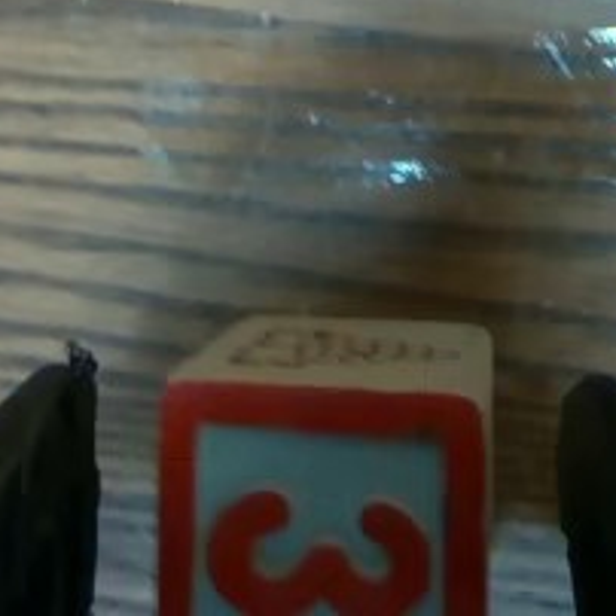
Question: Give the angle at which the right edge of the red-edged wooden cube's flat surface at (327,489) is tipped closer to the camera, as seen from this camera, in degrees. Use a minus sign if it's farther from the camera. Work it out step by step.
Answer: Normal (right, down, forward): (-0.18, 0.16, -0.97)
Result: 10

